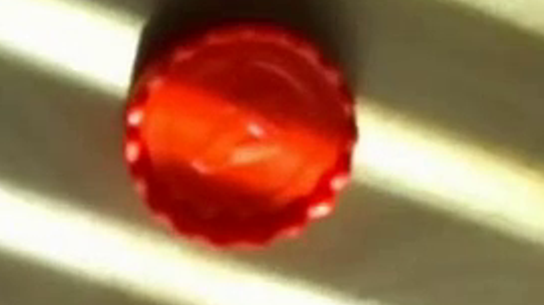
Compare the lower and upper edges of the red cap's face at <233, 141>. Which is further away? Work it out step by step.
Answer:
Normal (right, down, forward): x=0.16, y=0.32, z=-0.93
Result: Lower
